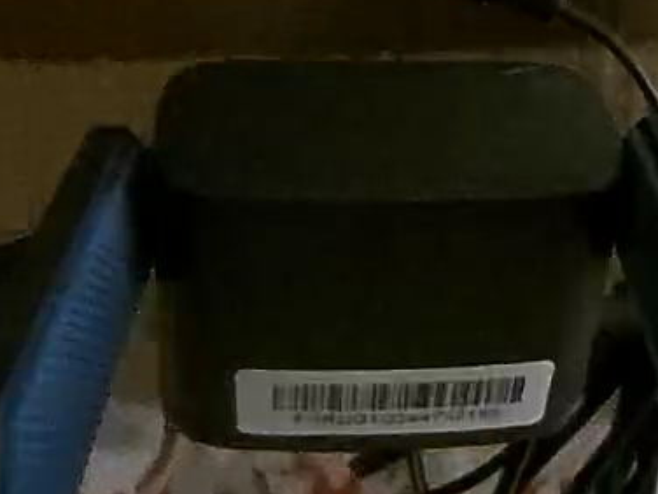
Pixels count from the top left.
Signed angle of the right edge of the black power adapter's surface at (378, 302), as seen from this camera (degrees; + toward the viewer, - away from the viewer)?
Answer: -2
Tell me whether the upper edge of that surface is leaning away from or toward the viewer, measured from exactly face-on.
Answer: toward
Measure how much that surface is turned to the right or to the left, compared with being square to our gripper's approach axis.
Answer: 2° right
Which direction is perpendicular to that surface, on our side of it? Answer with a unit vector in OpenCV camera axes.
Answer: (-0.01, 0.50, -0.86)
